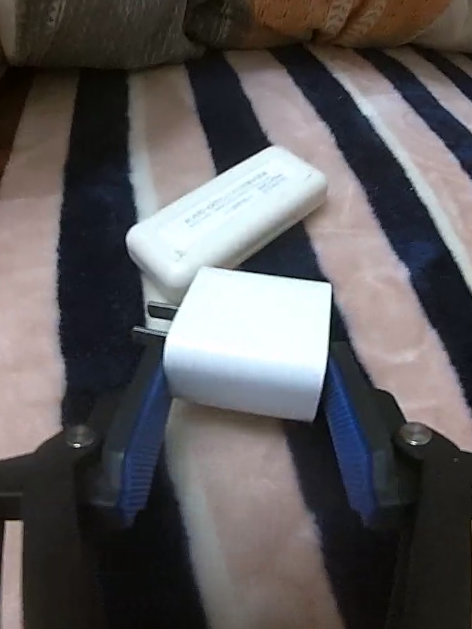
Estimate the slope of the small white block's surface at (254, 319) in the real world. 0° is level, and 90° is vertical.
17°
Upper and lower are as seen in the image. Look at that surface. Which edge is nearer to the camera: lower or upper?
Lower
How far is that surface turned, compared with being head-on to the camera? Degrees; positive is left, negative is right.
-2
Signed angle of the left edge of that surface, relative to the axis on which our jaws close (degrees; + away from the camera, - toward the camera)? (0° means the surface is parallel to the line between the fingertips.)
0
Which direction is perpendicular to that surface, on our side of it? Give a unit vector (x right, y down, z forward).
(0.00, -0.71, -0.70)
